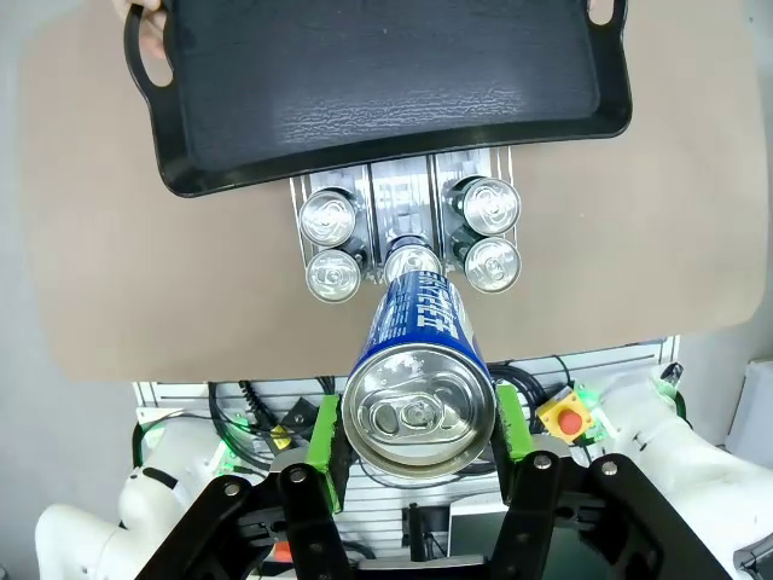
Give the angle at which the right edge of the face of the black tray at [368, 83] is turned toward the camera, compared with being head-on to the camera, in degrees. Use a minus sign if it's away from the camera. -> 2
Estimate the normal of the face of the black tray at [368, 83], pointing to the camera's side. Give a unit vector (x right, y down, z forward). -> x=0.00, y=0.30, z=-0.95
